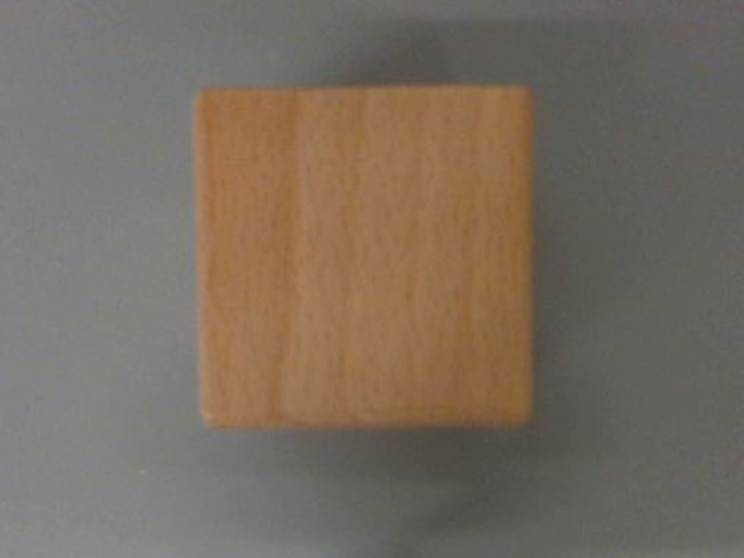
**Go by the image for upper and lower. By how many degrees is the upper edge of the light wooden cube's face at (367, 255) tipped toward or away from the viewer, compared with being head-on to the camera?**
Away from the viewer by 4°.

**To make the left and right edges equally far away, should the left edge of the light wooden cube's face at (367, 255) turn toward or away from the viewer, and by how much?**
0°.

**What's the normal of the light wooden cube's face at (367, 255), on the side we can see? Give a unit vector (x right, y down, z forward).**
(0.00, -0.04, -1.00)

